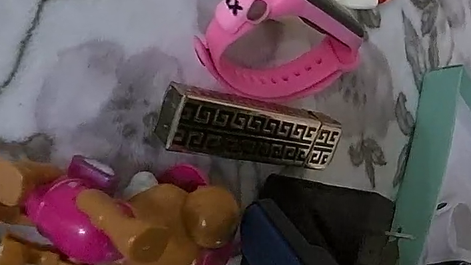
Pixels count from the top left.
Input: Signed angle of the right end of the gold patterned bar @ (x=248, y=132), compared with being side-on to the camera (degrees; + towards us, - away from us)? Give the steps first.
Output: Ends: right (x=338, y=147); left (x=156, y=116)
Axis, left to right (right, down, forward): x=0.81, y=0.14, z=0.56
Result: -38
